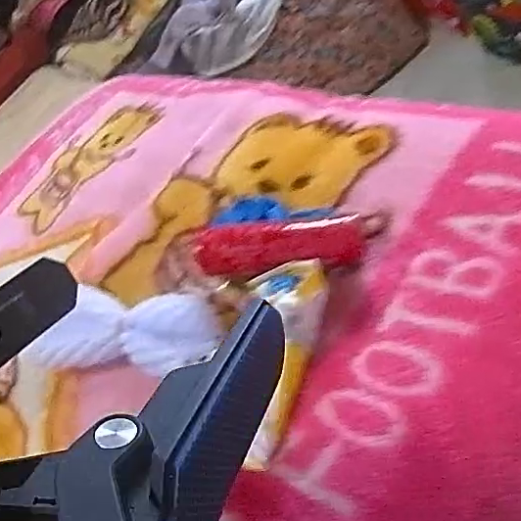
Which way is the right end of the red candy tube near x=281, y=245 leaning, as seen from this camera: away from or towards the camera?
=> Towards the camera.
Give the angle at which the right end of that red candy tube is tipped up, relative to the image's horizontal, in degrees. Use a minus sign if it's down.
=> 6
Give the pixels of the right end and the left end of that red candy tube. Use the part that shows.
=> x=369, y=236 and x=194, y=254
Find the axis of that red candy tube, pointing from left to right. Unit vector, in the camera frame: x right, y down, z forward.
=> [0.96, -0.10, -0.26]
